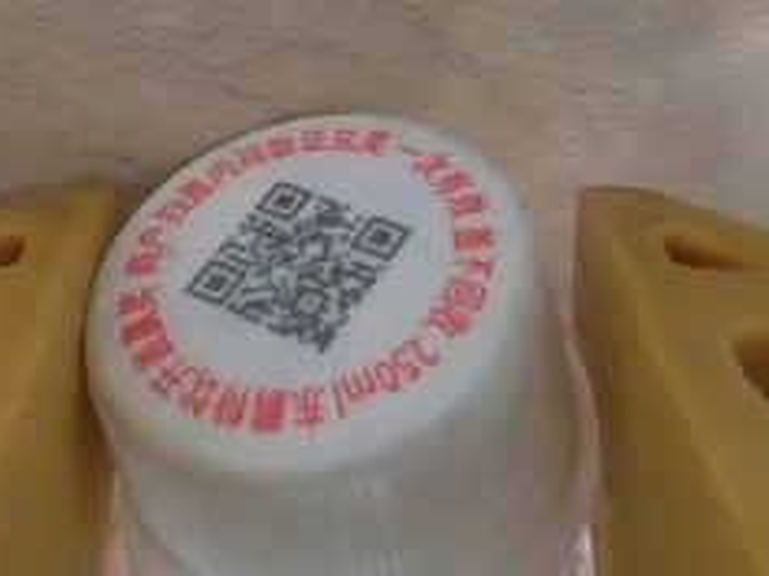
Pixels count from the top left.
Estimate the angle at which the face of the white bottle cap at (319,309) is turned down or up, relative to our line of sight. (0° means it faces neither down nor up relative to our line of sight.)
39° up.
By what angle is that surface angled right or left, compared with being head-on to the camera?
8° left.
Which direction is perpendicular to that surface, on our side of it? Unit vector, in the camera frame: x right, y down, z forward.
(-0.08, -0.64, -0.77)
